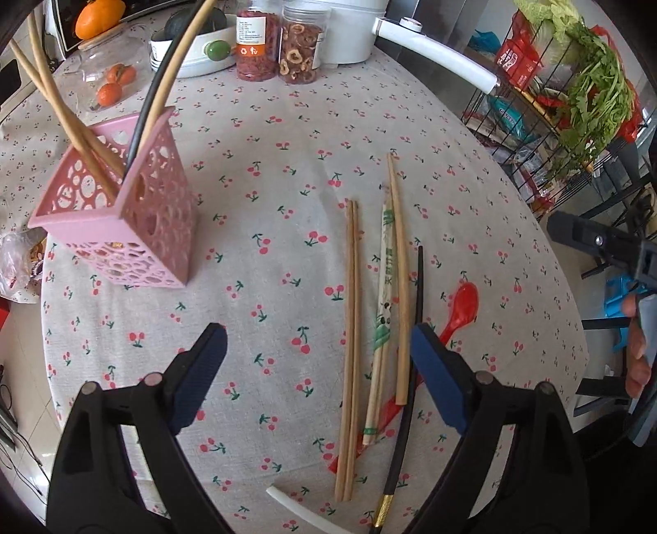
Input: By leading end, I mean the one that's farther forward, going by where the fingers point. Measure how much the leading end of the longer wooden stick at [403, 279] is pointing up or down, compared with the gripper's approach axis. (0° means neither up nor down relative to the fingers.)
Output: Up by 48°
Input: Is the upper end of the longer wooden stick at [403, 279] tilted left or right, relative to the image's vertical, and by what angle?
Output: Left by 3°
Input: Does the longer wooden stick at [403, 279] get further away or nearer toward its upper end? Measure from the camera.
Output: Further away
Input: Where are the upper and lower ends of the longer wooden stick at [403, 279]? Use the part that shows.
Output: [389, 152] and [402, 405]
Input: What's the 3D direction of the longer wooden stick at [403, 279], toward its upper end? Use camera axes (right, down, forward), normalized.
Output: [0.07, -0.90, 0.42]
